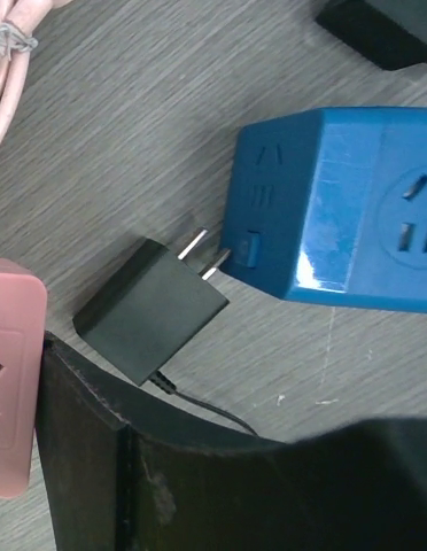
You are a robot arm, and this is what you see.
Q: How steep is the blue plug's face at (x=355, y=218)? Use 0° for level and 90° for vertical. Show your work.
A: Normal (right, down, forward): (0.30, 0.19, -0.93)
Up: (0.32, 0.18, -0.93)
Result: 1°
